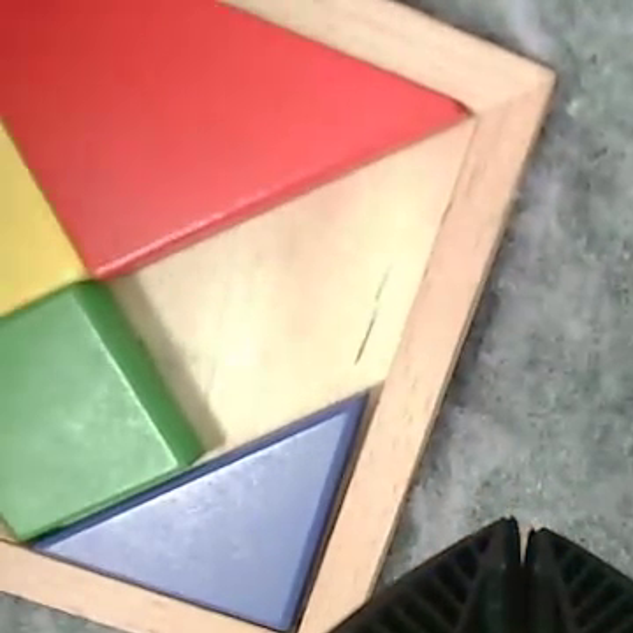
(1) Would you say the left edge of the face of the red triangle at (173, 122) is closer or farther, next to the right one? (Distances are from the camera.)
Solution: farther
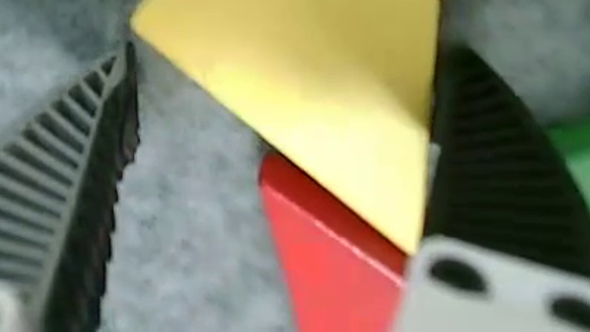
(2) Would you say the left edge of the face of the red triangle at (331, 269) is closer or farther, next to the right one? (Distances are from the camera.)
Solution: farther
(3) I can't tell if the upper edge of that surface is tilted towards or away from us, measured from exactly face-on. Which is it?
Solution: towards us
